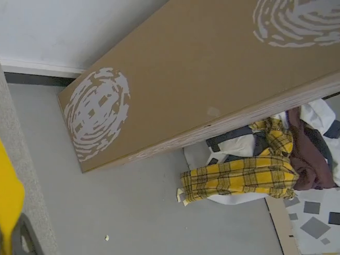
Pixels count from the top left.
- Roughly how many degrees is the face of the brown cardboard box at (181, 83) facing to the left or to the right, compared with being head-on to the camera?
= 22 deg left
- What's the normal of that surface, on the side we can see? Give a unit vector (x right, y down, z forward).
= [-0.39, 0.05, -0.92]
